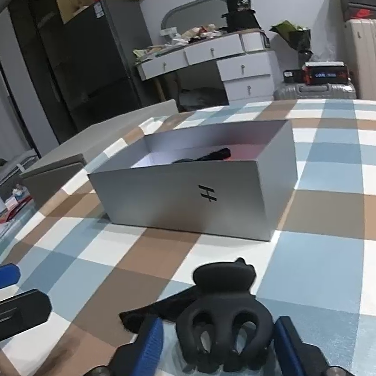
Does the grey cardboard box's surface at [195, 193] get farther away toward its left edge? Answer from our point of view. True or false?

true

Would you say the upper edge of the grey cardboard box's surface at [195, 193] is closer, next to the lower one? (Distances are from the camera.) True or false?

true

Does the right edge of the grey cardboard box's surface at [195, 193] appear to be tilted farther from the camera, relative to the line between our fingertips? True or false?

false

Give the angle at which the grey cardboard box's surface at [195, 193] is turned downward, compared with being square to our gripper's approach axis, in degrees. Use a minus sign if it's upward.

33

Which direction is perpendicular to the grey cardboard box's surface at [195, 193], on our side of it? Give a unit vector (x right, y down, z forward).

[-0.51, 0.51, -0.69]

